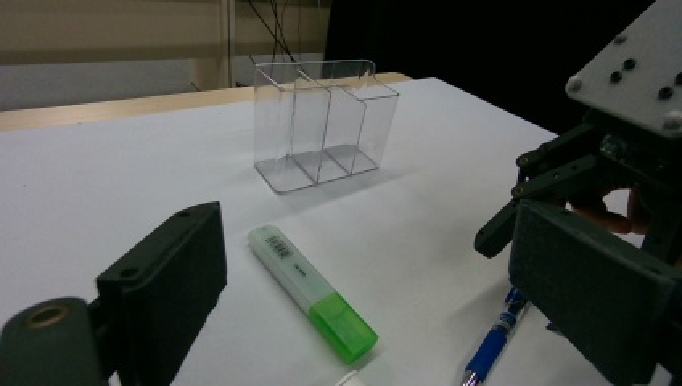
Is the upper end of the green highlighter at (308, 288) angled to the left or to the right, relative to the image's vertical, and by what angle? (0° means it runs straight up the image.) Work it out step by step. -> Ends: upper (256, 226); lower (364, 354)
Result: 40 deg left
